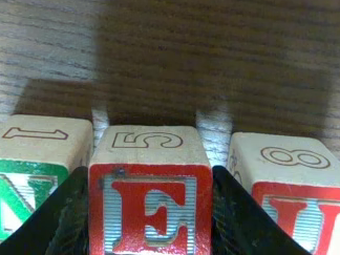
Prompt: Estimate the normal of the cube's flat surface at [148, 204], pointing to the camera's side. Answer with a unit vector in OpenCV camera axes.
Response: x=0.06, y=0.21, z=-0.98

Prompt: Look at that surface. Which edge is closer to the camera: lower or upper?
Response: the upper edge

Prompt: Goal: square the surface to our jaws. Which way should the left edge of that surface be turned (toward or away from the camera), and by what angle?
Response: turn it toward the camera by 1°

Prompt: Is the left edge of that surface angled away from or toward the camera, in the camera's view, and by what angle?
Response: 0°

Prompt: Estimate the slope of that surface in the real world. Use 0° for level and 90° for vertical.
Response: 11°

